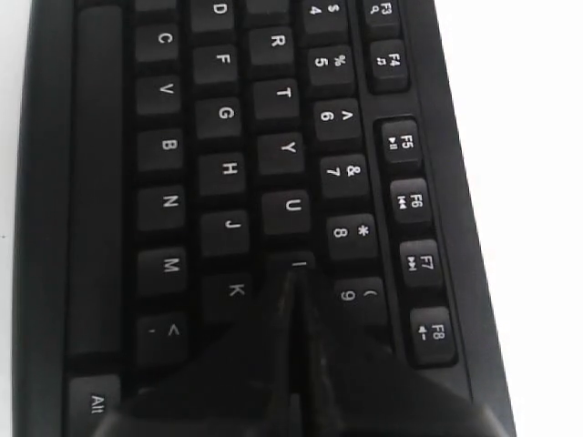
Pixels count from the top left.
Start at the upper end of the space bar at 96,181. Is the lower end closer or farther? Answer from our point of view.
closer

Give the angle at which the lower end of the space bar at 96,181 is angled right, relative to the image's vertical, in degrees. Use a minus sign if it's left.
-1

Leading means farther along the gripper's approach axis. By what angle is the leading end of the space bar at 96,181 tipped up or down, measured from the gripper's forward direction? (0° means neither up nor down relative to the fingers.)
up by 55°

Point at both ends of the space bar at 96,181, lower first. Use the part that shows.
93,354 and 97,3

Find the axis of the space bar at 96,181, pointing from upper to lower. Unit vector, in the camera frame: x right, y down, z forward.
[0.09, 0.97, -0.20]

